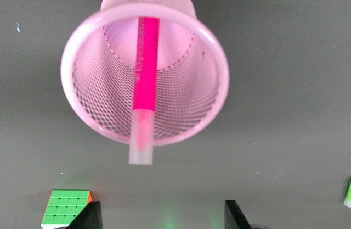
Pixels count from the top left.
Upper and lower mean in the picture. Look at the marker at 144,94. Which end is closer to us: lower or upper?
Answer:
The lower end
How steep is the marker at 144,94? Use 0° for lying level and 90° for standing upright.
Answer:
52 degrees
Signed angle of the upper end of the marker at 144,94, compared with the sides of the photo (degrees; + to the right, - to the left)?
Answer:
4
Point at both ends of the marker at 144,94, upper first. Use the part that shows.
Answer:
150,17 and 139,164
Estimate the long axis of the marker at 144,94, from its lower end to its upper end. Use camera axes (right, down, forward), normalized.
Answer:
(0.05, -0.98, 0.20)
